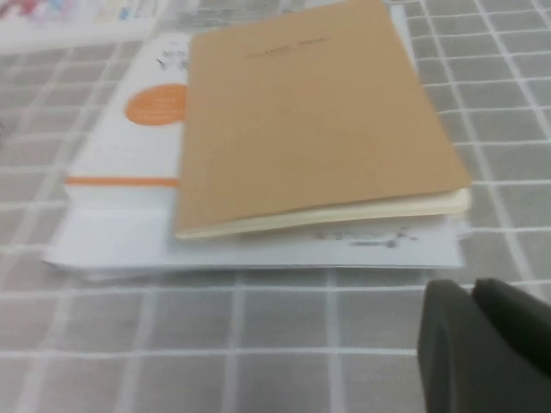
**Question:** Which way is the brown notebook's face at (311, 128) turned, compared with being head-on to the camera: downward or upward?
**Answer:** up

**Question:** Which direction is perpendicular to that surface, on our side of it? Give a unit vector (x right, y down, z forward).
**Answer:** (-0.18, -0.70, -0.70)

